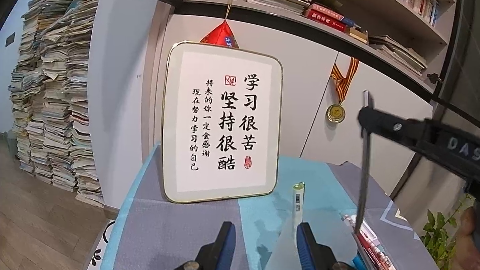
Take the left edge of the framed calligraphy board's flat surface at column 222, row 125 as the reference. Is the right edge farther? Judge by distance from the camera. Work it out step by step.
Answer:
Normal (right, down, forward): x=0.38, y=0.02, z=-0.92
Result: Yes
